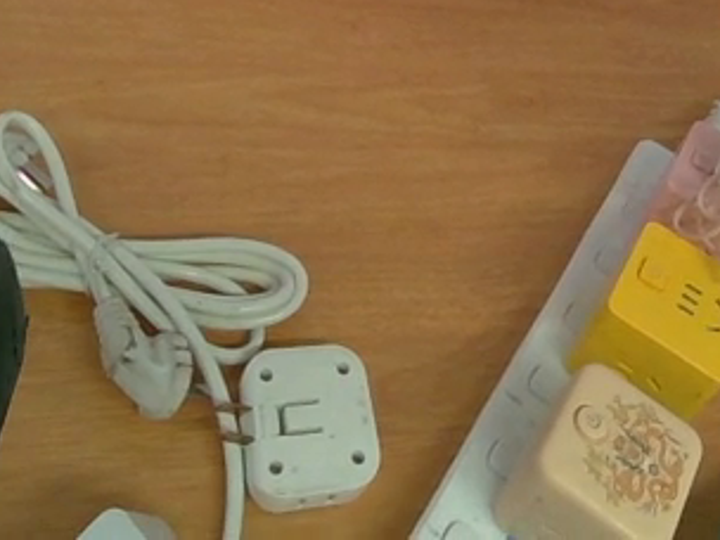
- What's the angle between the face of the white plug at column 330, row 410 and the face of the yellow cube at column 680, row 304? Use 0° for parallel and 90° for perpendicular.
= 4 deg
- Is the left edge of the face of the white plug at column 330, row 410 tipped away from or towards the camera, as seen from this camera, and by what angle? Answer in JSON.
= {"direction": "towards", "degrees": 13}
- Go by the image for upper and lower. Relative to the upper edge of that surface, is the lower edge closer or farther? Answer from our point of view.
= Closer
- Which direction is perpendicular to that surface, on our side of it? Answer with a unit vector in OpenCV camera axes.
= x=0.23, y=-0.53, z=-0.82
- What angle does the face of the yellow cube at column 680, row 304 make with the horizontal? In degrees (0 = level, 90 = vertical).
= 2 deg
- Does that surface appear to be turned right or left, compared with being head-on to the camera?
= Right
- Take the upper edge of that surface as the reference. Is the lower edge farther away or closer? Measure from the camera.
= Closer
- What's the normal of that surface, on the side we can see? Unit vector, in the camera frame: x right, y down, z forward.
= x=0.18, y=-0.50, z=-0.85
